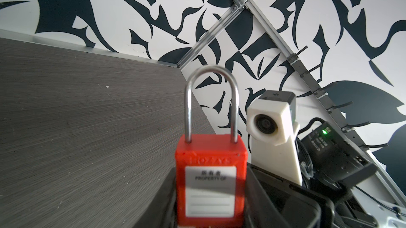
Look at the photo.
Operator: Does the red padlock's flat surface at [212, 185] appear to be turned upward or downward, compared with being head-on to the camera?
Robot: down
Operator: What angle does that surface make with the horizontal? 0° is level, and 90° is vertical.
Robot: 72 degrees
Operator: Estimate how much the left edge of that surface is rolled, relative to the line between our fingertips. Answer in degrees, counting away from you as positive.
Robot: 0
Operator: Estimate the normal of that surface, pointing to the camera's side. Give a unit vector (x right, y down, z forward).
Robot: (-0.03, 0.25, -0.97)
